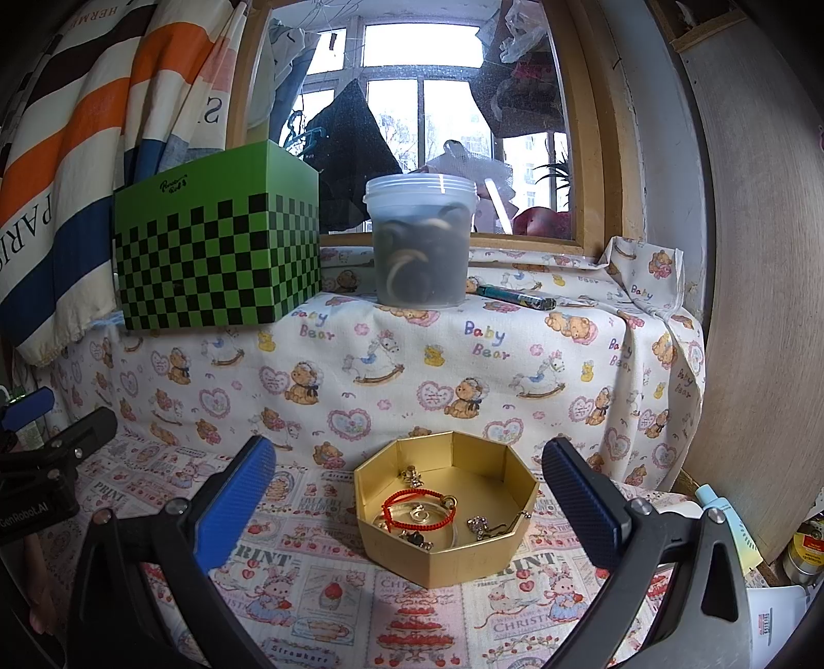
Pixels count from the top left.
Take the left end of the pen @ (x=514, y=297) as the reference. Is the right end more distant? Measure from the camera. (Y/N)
N
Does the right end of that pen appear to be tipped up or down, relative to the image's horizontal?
down
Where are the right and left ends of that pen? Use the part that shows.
(x=555, y=308) and (x=473, y=288)
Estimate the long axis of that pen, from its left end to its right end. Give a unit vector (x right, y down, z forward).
(0.55, 0.26, -0.80)
